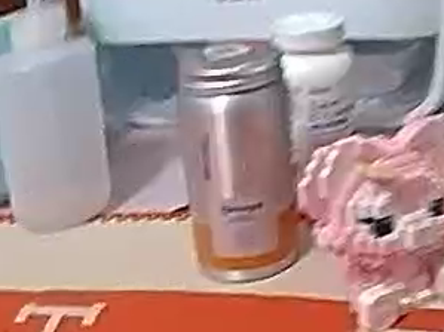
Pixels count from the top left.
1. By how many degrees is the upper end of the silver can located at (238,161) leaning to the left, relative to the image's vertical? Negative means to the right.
4
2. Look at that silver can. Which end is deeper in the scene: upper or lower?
The lower end.
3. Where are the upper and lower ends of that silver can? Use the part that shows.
(231,42) and (247,280)
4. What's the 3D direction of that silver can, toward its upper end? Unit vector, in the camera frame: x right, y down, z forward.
x=-0.10, y=-0.94, z=-0.34
